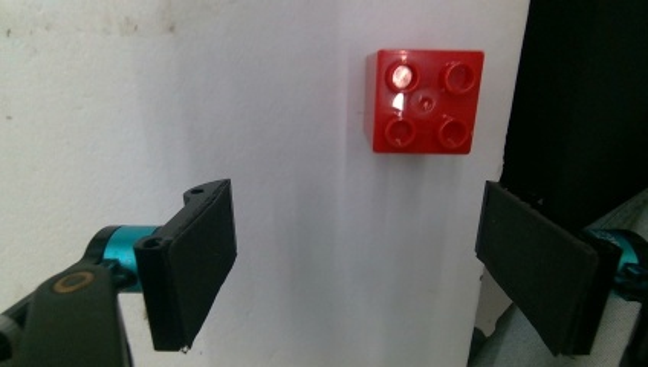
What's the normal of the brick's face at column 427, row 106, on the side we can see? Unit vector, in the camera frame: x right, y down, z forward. x=-0.04, y=0.26, z=-0.97
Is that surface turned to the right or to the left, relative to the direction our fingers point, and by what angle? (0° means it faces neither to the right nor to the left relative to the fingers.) 2 deg to the left
